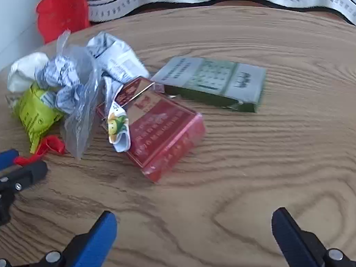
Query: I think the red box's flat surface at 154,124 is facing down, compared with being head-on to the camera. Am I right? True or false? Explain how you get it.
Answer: Normal (right, down, forward): (-0.24, -0.58, -0.78)
Result: False.
